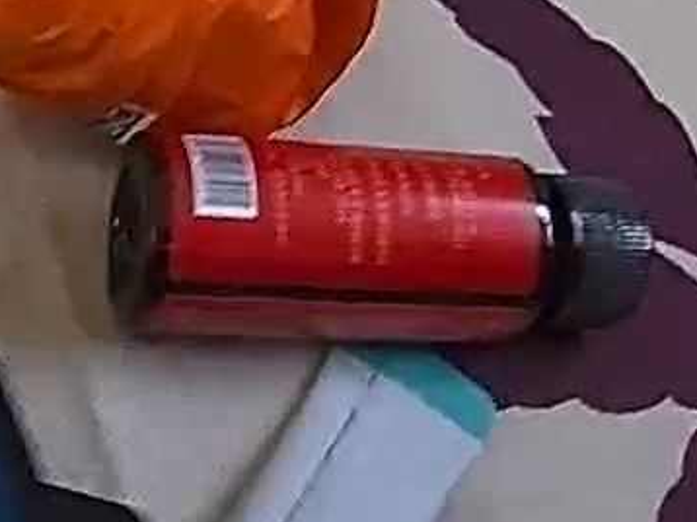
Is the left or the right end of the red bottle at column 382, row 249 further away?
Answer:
the right end
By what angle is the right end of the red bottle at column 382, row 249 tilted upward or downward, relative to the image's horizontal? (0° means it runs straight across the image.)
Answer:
4° downward
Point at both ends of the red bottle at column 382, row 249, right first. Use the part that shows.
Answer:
column 652, row 266 and column 108, row 229
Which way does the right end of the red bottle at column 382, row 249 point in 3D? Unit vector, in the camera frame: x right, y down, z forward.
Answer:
[0.91, 0.07, 0.41]
